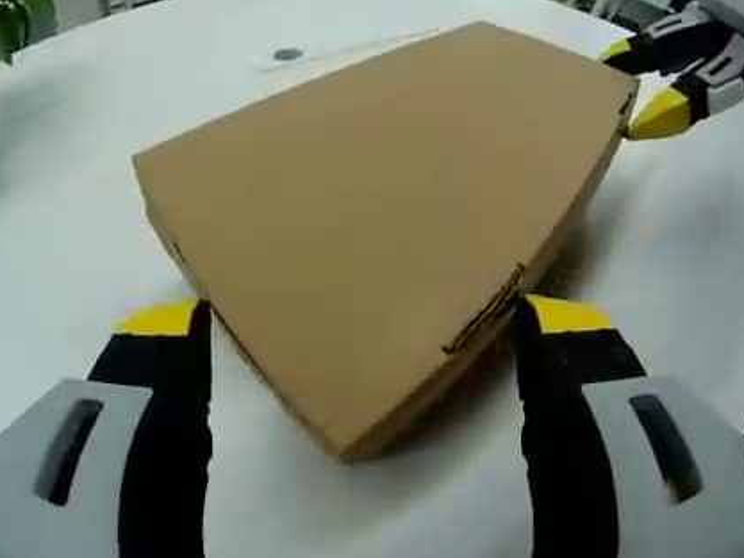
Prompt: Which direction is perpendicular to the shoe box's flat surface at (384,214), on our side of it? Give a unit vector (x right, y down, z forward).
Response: (0.02, -0.53, -0.85)

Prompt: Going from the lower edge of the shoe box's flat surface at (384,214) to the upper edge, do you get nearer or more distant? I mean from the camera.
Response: more distant

